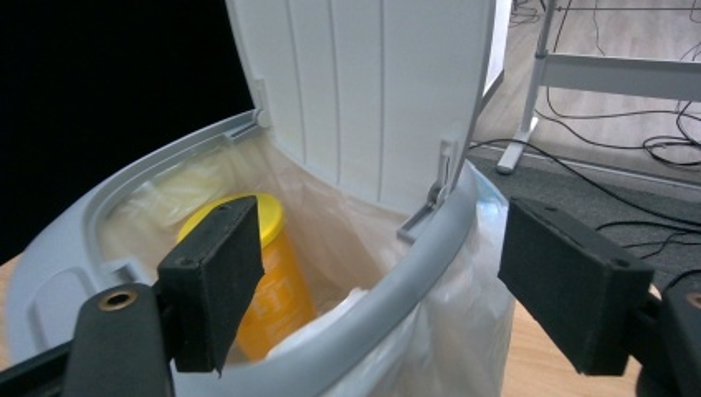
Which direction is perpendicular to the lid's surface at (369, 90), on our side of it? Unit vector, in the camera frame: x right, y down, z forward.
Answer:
(-0.69, 0.43, -0.58)
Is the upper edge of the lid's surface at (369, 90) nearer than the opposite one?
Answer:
yes
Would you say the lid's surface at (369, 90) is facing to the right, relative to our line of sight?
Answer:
no
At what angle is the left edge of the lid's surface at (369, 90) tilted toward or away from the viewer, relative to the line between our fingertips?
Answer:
away by 44°
